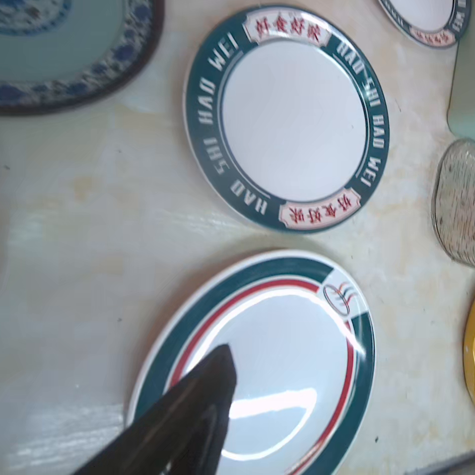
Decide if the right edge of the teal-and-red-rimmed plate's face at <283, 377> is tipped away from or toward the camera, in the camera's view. away
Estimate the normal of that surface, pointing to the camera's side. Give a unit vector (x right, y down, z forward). x=0.26, y=0.05, z=-0.96
